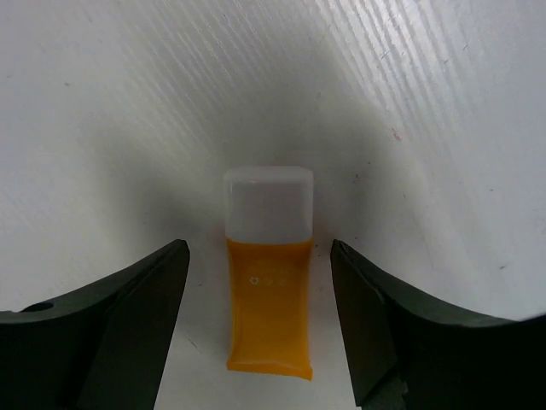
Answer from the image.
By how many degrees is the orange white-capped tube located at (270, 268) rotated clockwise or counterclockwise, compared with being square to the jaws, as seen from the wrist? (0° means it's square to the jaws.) counterclockwise by 1°
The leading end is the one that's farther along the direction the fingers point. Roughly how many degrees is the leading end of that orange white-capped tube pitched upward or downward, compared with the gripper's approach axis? upward by 65°
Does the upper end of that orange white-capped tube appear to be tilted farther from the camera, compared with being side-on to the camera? no
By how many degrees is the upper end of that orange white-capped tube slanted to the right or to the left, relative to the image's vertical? to the left by 1°
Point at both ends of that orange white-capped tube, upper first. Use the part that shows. (268, 166) and (272, 380)
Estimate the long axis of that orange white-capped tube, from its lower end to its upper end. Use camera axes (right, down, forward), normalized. x=-0.01, y=-0.91, z=-0.42
